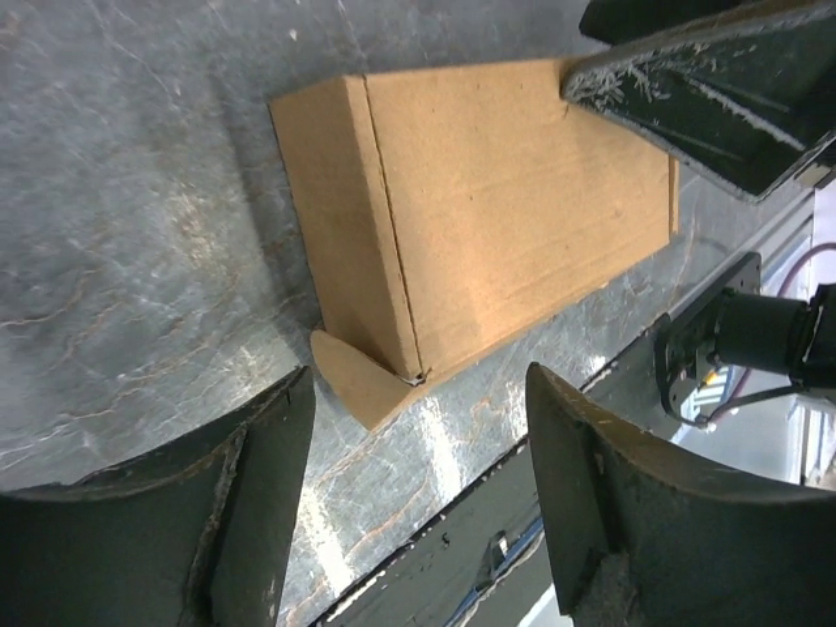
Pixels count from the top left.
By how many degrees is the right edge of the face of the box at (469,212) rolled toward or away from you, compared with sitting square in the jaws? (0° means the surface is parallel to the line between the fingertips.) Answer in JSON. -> {"direction": "away", "degrees": 39}
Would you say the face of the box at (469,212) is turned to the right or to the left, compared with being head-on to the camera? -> right
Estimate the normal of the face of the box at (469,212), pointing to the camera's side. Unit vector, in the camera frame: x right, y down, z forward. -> [0.62, 0.15, -0.77]
